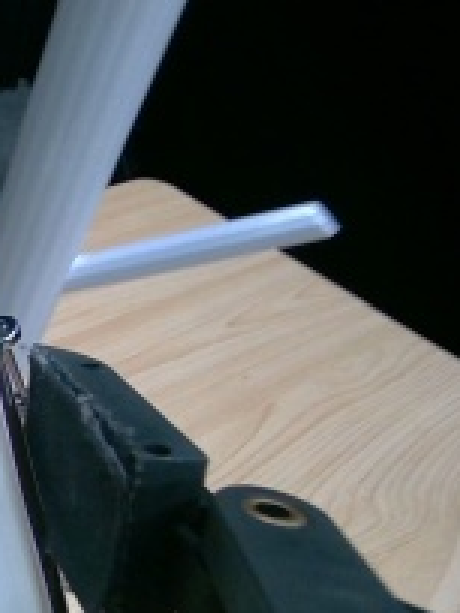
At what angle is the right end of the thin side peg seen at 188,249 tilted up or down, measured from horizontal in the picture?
13° up
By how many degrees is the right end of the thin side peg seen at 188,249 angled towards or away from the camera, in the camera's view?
3° towards
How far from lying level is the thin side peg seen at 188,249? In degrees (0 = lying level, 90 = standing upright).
33°
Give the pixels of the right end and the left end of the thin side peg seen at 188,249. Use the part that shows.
336,216 and 65,277
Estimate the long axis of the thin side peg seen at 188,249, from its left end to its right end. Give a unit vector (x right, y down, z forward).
(0.98, -0.18, -0.02)
